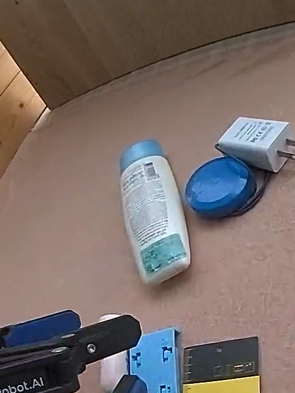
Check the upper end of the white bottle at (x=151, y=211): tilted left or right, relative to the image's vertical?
Left
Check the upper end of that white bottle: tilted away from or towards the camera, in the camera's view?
Away
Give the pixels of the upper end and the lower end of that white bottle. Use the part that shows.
(x=138, y=141) and (x=167, y=281)
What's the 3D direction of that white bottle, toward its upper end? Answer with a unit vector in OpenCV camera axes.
[-0.15, -0.70, 0.70]
